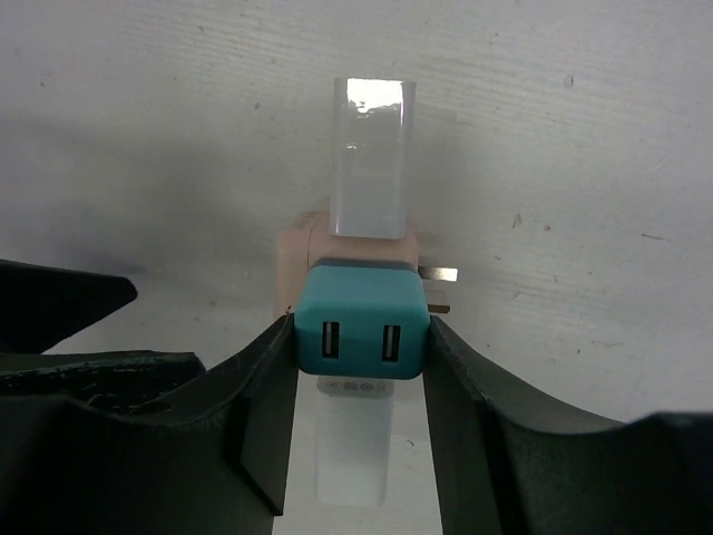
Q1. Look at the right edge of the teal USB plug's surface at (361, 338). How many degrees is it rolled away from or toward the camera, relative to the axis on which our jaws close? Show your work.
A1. Normal (right, down, forward): [-0.04, 0.29, -0.96]
Line between the fingertips: [1.00, 0.00, -0.02]
Result: 1 degree toward

